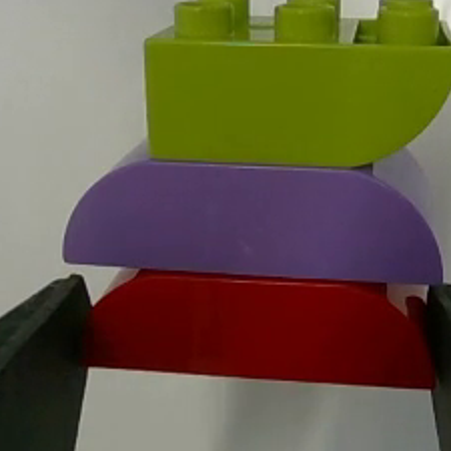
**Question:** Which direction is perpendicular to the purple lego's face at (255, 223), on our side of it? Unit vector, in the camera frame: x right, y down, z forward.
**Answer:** [-0.19, 0.36, -0.91]

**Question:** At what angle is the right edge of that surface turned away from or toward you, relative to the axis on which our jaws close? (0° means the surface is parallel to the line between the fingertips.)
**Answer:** toward me by 6 degrees

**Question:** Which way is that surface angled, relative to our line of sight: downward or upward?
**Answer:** downward

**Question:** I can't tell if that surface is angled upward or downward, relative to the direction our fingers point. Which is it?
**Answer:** upward

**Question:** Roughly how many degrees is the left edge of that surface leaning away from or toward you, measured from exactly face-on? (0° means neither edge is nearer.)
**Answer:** away from me by 9 degrees

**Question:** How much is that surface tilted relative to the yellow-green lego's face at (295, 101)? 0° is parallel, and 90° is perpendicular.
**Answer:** 3 degrees

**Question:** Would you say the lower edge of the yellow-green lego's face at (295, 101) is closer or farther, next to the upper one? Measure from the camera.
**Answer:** farther

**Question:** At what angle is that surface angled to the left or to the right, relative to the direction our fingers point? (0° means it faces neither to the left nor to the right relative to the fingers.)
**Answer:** to the left by 8 degrees

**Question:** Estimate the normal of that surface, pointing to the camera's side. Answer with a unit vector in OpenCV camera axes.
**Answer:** [-0.20, 0.40, -0.89]

